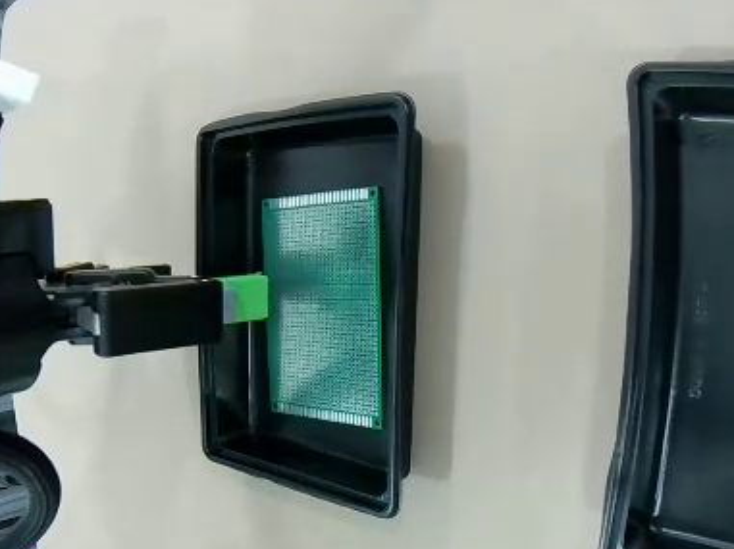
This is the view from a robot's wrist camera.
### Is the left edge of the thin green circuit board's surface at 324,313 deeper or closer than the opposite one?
Deeper

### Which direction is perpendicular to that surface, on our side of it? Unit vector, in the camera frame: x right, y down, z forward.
x=-0.62, y=0.03, z=-0.78

